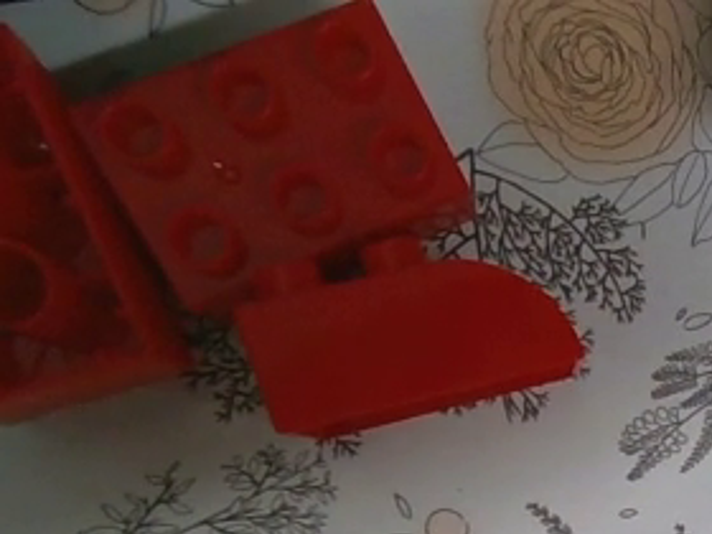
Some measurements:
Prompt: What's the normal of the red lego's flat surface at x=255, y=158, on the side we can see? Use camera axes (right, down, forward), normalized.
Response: (-0.16, -0.21, -0.96)

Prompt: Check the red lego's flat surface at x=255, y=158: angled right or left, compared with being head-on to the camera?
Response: Left

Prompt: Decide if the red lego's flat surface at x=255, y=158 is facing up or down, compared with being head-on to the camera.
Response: Up

